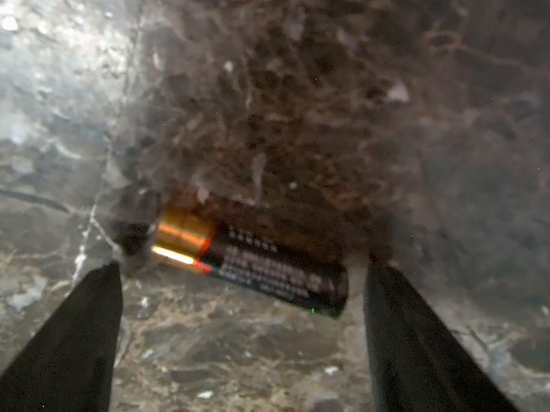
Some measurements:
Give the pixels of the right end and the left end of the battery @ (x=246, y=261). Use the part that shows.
(x=346, y=298) and (x=153, y=227)
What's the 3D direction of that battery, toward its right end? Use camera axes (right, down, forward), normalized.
(0.91, 0.30, 0.27)
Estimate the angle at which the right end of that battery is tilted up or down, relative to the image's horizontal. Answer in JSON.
{"direction": "down", "degrees": 20}
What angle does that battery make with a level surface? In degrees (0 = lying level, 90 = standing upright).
0°
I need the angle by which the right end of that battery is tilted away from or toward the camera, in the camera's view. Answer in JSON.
{"direction": "away", "degrees": 15}
